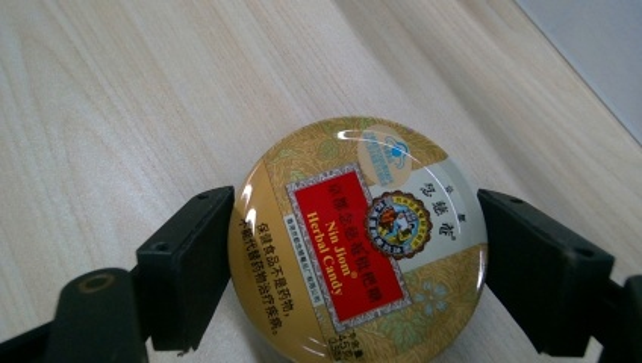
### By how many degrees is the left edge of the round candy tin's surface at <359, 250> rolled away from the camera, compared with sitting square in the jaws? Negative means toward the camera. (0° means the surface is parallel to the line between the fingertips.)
0

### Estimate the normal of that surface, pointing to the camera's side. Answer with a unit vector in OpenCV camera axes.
x=0.02, y=-0.20, z=-0.98

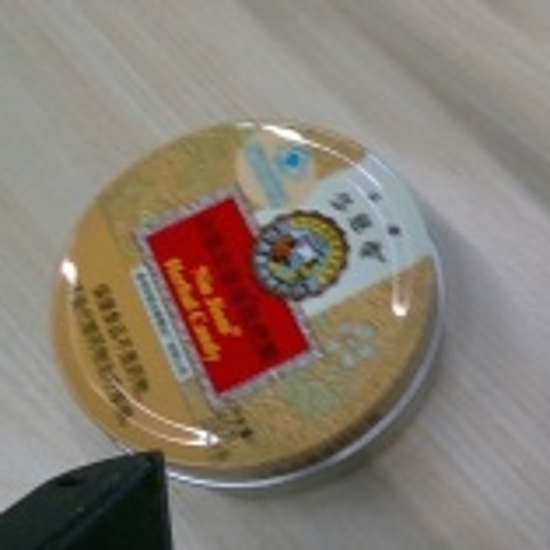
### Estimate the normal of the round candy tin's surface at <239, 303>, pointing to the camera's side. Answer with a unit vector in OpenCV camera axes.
x=-0.26, y=-0.47, z=-0.84

